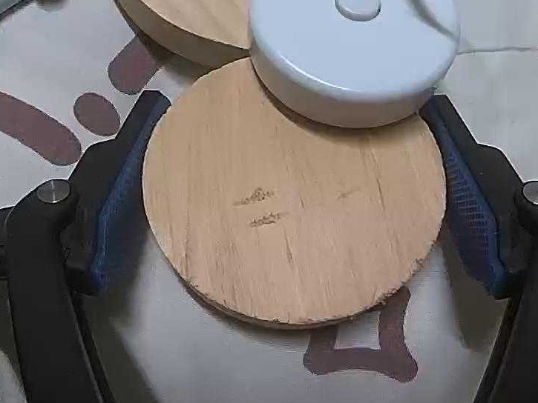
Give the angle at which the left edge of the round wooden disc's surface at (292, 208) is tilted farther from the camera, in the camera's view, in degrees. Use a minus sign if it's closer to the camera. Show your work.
Normal (right, down, forward): (0.05, -0.33, -0.94)
Result: -6
